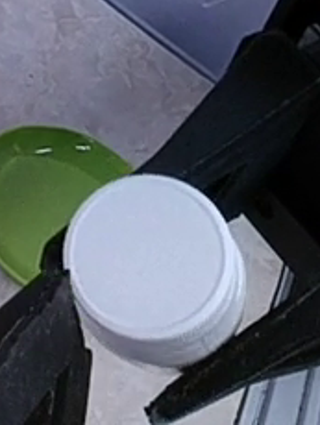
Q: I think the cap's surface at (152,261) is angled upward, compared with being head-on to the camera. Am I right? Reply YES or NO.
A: YES
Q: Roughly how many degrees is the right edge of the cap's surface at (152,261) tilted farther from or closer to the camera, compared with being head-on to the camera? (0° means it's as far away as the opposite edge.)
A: 3° closer
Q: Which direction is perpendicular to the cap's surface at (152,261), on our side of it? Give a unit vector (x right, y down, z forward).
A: (-0.04, -0.36, -0.93)
